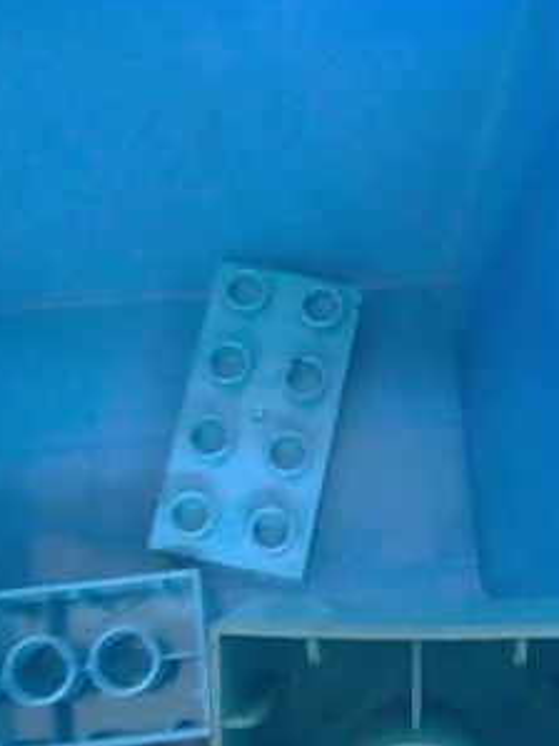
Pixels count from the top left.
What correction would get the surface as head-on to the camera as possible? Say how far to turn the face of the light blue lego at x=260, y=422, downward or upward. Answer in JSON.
{"turn": "down", "degrees": 15}
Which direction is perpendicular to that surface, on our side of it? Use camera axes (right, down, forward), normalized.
x=-0.07, y=-0.30, z=-0.95
